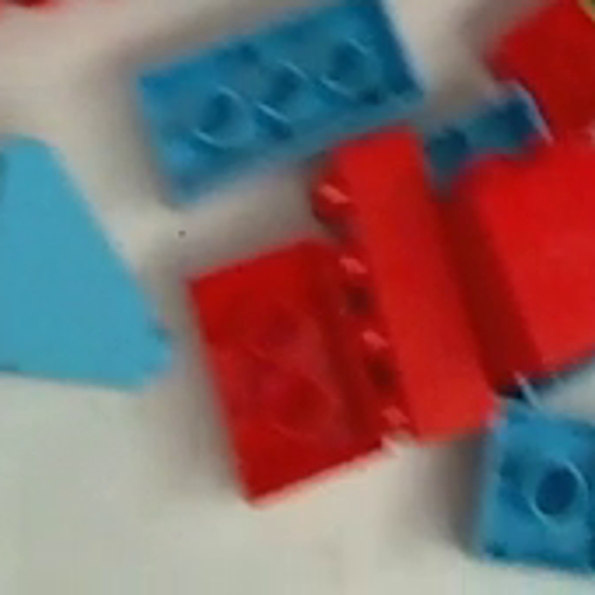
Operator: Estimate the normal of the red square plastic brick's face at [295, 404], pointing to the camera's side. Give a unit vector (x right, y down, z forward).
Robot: [0.10, -0.09, -0.99]
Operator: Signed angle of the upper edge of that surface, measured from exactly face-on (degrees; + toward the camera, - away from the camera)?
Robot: -2
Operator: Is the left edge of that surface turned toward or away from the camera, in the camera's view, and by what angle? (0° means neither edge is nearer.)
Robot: 6° toward the camera
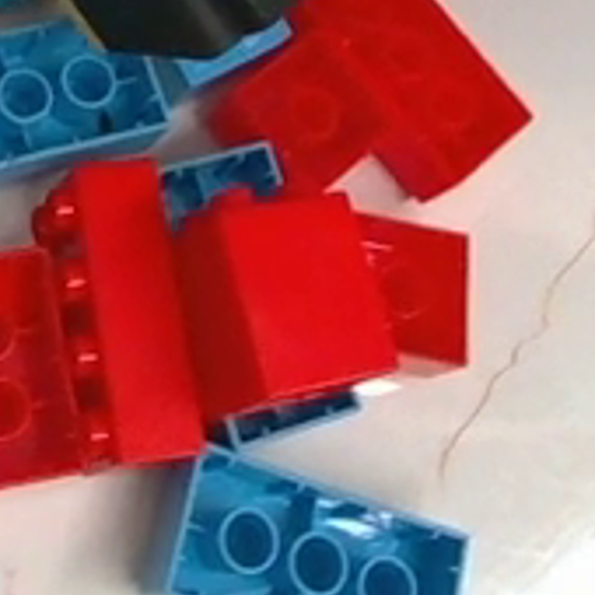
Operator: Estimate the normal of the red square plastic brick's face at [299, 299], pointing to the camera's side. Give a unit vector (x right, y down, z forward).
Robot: [0.45, -0.25, -0.86]
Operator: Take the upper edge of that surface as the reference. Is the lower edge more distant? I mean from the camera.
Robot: no
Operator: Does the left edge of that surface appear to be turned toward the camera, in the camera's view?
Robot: yes
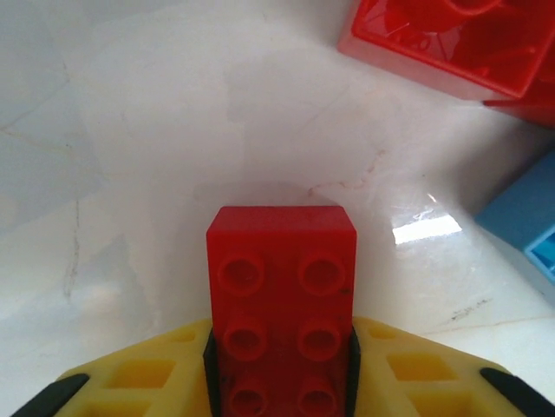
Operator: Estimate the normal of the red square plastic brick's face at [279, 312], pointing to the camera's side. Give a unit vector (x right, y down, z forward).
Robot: [0.00, 0.27, -0.96]
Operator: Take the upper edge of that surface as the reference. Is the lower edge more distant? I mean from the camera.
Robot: yes
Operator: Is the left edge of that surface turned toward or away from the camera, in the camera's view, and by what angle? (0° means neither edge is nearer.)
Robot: 1° toward the camera
